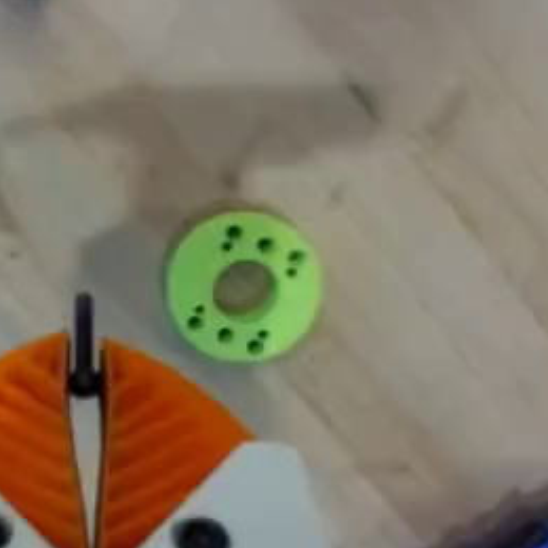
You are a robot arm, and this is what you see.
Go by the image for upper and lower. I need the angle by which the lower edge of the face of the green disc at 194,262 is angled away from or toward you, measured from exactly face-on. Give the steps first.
Normal (right, down, forward): [0.19, 0.23, -0.95]
Result: 13° away from me.
